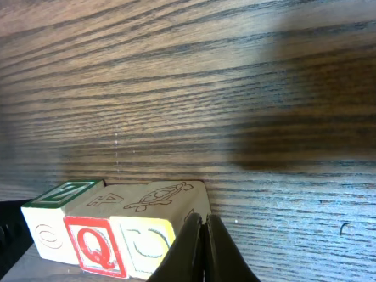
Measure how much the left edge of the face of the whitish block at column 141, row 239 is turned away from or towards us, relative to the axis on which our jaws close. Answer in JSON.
{"direction": "away", "degrees": 22}

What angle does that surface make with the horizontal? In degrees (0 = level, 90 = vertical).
1°

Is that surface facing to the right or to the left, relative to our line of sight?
left

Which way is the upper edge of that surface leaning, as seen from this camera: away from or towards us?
towards

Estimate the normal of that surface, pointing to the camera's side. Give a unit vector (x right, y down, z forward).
(-0.43, 0.32, -0.84)

